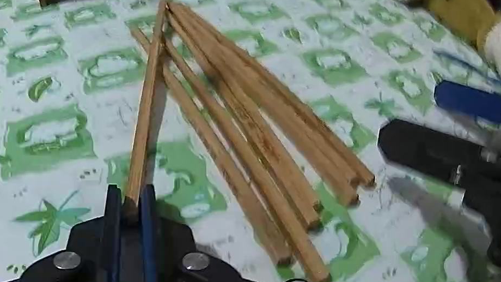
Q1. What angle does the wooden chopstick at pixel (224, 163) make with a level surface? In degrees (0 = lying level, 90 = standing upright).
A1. 1°.

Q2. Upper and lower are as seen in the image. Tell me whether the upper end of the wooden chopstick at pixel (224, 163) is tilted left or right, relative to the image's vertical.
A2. Left.

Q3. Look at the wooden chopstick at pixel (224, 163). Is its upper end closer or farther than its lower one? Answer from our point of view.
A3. Farther.

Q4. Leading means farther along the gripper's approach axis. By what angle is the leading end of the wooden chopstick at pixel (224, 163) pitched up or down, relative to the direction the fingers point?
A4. 22° up.

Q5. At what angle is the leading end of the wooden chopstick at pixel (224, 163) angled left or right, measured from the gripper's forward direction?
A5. 16° left.

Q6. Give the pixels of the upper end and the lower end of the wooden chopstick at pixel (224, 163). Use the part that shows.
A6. (160, 65) and (284, 262)

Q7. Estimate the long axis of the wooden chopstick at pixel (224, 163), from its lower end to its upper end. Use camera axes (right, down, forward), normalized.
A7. [-0.50, -0.65, 0.58]

